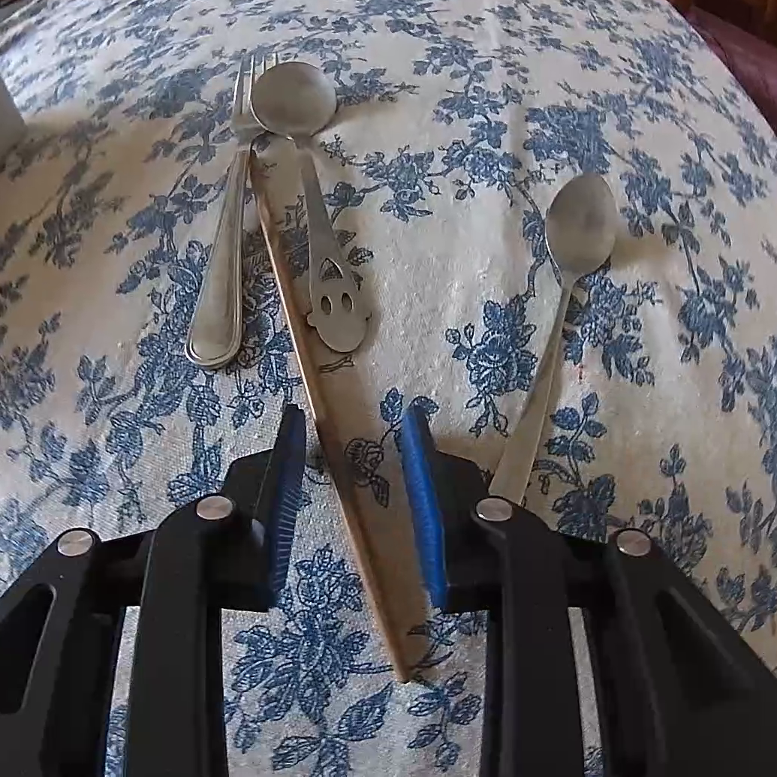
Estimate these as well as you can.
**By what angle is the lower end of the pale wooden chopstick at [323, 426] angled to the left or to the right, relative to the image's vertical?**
To the right by 17 degrees.

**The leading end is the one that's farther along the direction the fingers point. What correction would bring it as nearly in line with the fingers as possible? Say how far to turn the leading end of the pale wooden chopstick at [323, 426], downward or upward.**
Turn it downward by 41 degrees.

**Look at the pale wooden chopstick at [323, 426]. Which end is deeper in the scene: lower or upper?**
The upper end.

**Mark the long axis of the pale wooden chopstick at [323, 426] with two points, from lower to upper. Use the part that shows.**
[407, 681] and [253, 162]

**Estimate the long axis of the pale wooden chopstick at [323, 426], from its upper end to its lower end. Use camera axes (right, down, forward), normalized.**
[0.32, 0.87, -0.36]

